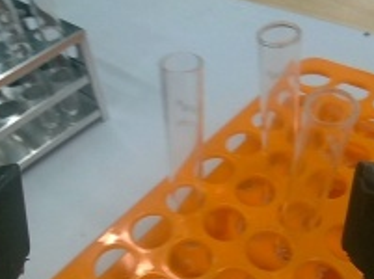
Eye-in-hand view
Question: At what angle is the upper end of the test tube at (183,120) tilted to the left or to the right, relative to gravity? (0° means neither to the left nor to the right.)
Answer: Right by 6°

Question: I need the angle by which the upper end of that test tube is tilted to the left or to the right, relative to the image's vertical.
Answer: Left by 1°

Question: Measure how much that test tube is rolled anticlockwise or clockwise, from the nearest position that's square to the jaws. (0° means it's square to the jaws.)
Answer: Anticlockwise by 4°

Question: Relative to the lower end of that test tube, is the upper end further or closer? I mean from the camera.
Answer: Closer

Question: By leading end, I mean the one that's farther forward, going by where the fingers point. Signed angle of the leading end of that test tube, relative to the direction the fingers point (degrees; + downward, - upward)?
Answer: 60

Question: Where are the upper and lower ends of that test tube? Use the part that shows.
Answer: (182,52) and (184,184)

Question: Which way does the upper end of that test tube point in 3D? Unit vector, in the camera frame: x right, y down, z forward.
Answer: x=0.00, y=-0.75, z=-0.66

